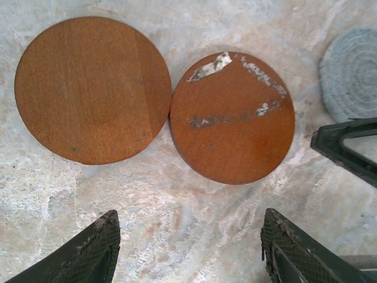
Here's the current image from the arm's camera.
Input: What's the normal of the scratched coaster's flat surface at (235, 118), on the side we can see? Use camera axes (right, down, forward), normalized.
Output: (0.21, -0.06, -0.98)
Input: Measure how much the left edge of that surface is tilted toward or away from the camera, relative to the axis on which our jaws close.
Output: 12° toward
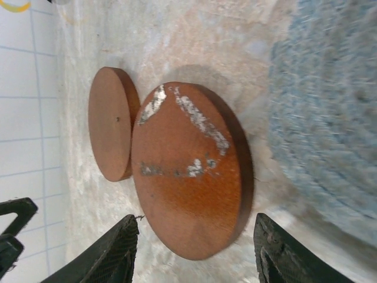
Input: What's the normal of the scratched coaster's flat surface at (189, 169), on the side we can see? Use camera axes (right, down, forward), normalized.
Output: (-0.77, 0.09, -0.64)
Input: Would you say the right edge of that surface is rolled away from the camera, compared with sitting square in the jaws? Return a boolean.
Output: False
